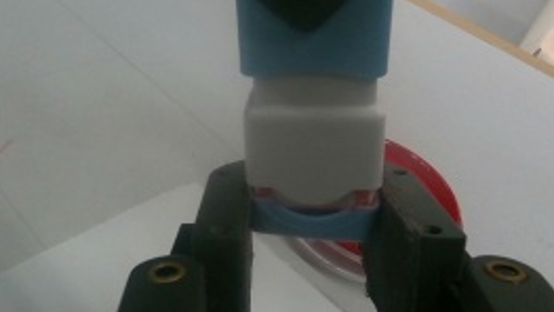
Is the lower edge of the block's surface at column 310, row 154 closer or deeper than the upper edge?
Deeper

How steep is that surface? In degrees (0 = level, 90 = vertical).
68 degrees

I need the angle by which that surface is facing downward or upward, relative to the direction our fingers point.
1 degree downward

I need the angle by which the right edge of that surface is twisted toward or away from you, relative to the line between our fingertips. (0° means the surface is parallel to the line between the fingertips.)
7 degrees toward me

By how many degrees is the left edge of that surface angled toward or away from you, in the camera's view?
2 degrees away from me

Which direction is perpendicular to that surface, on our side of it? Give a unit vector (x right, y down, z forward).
x=-0.09, y=0.29, z=-0.95

